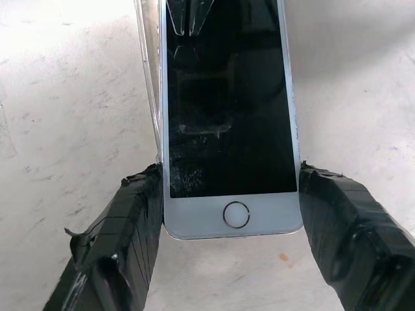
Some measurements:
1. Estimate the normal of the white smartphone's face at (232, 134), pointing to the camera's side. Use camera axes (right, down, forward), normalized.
x=0.02, y=-0.12, z=-0.99
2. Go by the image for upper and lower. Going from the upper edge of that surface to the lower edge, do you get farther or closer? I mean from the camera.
Closer.
